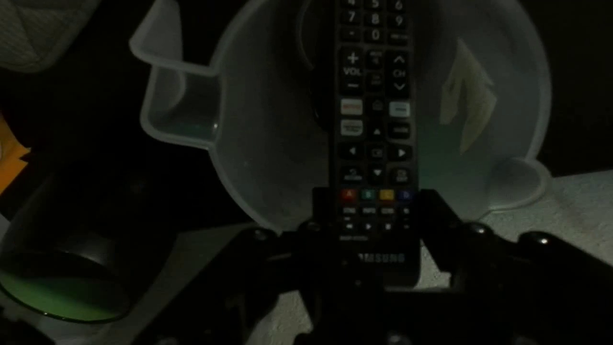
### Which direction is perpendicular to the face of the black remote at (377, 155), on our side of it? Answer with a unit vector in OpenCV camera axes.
x=0.13, y=-0.17, z=-0.98

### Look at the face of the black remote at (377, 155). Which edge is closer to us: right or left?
Left.

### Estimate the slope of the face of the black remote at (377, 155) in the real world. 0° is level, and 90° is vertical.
51 degrees.

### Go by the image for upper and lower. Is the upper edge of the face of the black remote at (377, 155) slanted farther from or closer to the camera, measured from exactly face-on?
Farther.

